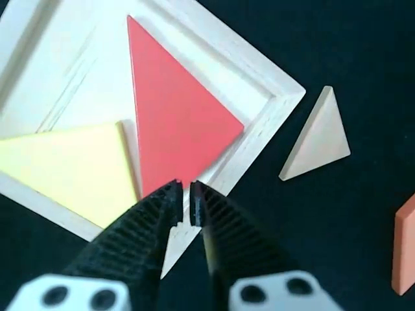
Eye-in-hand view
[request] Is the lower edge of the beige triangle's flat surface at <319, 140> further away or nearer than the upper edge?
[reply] Further away.
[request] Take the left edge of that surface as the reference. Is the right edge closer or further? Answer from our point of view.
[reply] Further.
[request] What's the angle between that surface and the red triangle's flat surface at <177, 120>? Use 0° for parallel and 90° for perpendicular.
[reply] 1°.
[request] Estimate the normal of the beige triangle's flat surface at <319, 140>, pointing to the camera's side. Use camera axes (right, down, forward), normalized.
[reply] [0.08, 0.26, -0.96]
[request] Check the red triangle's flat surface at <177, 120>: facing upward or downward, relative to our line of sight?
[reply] Down.
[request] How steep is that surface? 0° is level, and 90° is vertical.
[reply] 0°.
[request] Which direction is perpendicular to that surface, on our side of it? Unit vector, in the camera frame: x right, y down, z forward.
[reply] [0.07, 0.28, -0.96]
